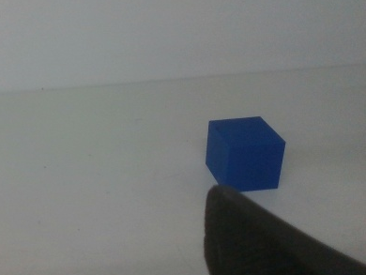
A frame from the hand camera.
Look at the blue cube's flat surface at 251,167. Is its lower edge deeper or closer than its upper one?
deeper
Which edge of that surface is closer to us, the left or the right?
the left edge
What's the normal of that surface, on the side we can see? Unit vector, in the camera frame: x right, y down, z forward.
x=0.27, y=0.52, z=-0.81
